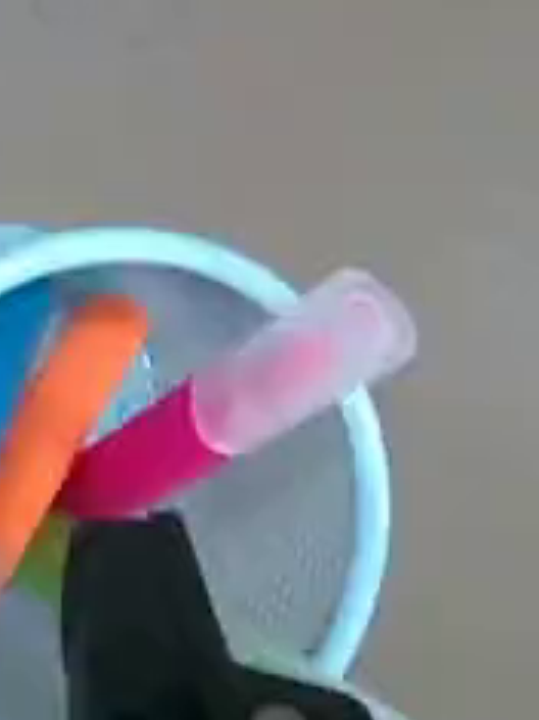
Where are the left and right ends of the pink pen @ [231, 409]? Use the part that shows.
[62, 512] and [401, 304]

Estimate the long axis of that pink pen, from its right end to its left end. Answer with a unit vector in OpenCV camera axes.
x=-0.78, y=0.50, z=0.37

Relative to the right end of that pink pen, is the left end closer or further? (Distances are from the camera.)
further

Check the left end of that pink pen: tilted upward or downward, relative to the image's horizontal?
down

